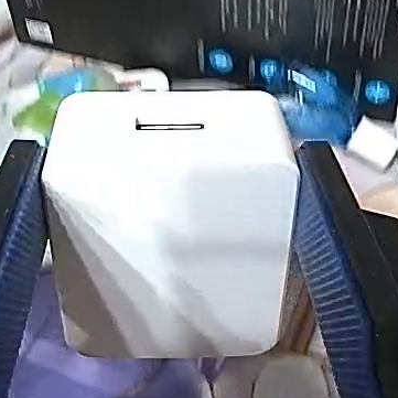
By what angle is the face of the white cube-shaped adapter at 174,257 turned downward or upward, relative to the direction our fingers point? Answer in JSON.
{"direction": "down", "degrees": 6}
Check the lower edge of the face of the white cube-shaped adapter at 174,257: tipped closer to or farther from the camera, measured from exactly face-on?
Farther.
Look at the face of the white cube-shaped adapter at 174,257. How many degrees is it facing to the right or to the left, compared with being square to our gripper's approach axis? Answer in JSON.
{"direction": "right", "degrees": 2}
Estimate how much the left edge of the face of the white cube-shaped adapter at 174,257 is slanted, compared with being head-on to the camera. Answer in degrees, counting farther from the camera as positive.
-3
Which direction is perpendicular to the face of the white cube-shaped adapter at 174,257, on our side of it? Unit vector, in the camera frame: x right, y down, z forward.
[0.07, 0.61, -0.79]
